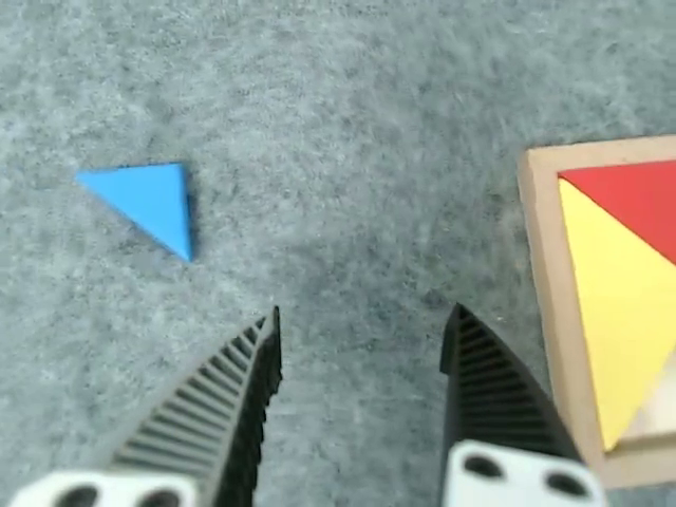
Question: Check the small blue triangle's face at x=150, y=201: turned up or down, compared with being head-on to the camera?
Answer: Up.

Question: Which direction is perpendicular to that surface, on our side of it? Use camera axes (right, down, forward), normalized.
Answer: [0.07, -0.14, -0.99]

